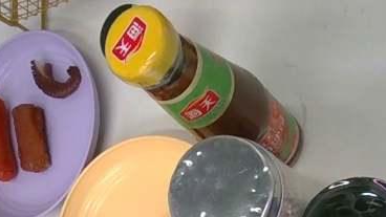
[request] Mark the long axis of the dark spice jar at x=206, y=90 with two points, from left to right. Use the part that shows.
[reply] x=102, y=29 and x=302, y=148
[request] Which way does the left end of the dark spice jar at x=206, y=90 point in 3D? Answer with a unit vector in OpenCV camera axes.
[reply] x=-0.60, y=-0.30, z=-0.74
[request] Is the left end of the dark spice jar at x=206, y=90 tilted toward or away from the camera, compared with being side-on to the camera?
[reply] toward
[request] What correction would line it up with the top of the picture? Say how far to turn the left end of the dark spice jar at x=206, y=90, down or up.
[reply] turn it 31° down
